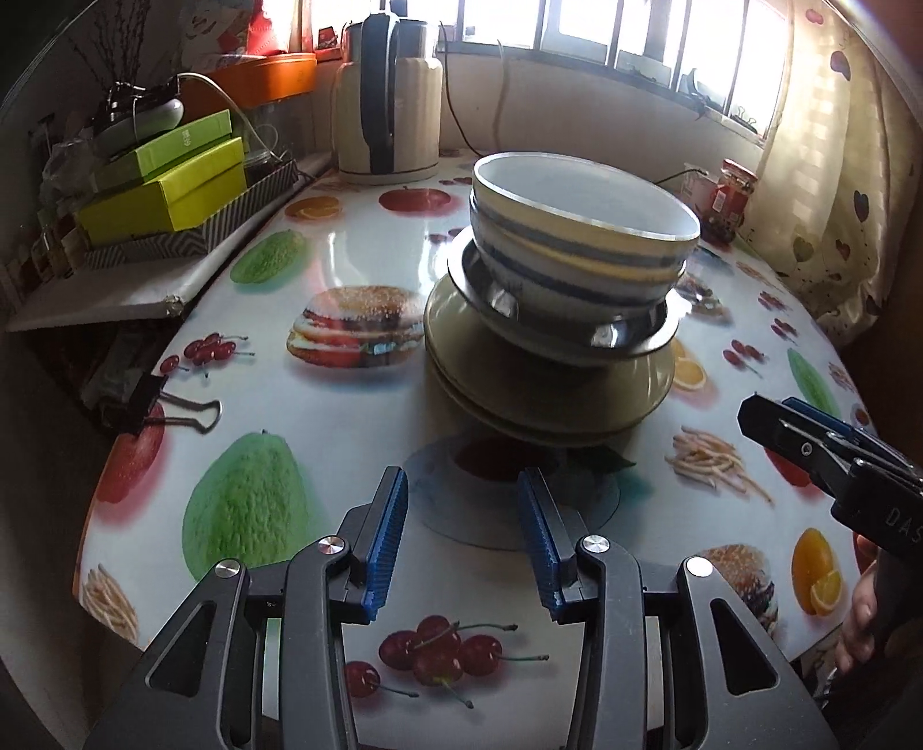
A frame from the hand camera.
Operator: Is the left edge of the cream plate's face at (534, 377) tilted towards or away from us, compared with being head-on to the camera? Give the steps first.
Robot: Normal (right, down, forward): (0.08, -0.63, -0.77)
Result: towards us
